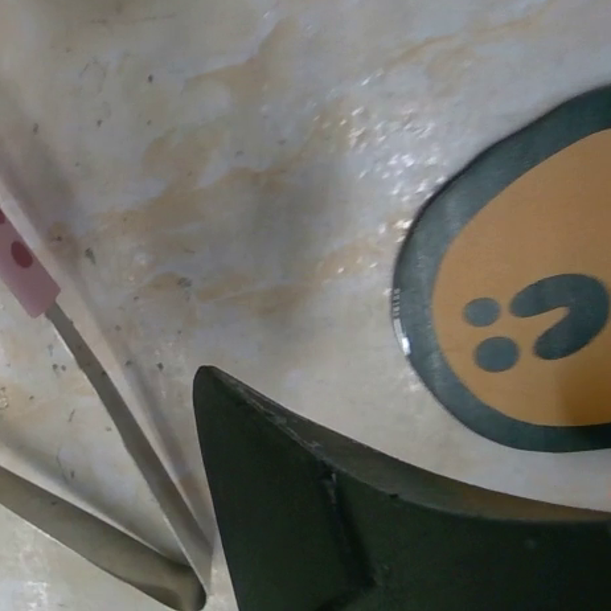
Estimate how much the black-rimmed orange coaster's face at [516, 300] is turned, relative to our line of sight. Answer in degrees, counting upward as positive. -18
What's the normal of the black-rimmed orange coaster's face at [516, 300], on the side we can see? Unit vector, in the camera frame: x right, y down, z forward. (0.03, 0.31, -0.95)
